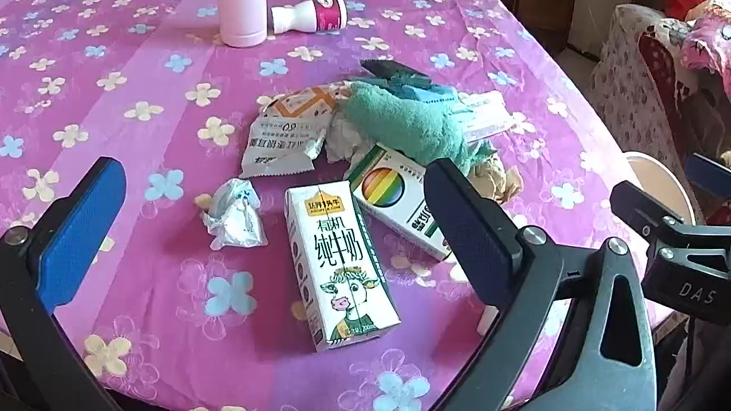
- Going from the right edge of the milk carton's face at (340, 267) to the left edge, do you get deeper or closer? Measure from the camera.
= Closer.
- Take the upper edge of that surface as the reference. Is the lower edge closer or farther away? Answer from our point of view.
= Closer.
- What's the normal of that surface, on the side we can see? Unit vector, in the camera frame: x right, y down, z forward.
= (0.19, -0.55, -0.81)
